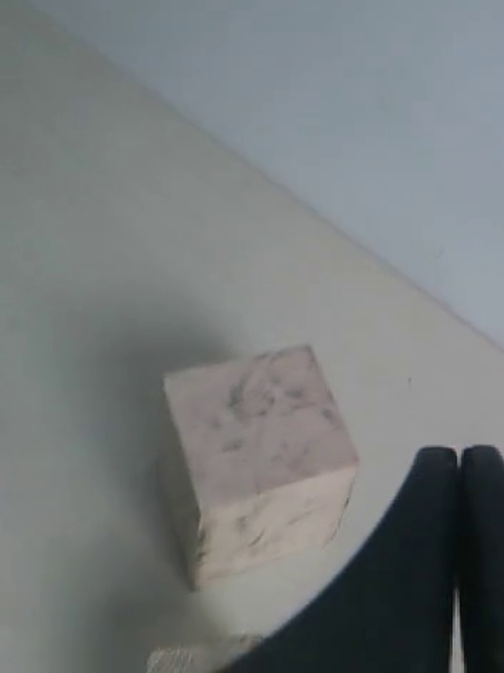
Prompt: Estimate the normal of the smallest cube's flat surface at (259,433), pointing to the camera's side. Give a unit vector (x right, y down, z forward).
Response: [0.02, -0.64, -0.77]

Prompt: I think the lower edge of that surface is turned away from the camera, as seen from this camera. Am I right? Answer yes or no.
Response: No

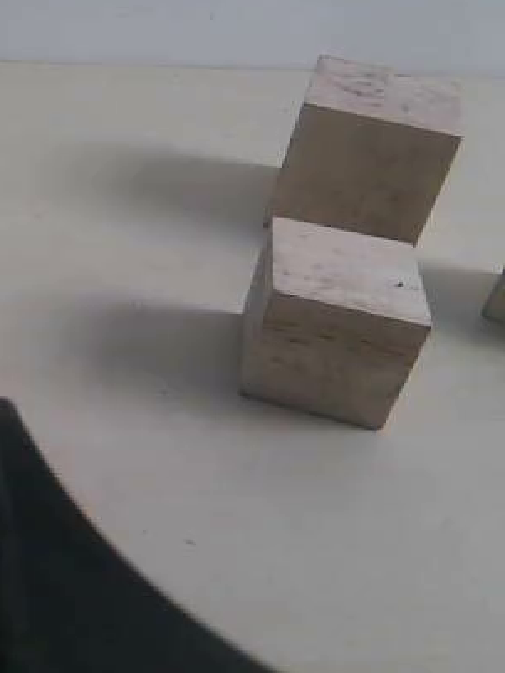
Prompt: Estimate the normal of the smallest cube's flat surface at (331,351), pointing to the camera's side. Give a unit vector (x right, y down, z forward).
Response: [-0.07, 0.62, -0.78]

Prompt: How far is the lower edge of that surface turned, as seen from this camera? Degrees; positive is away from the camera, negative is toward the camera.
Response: 39

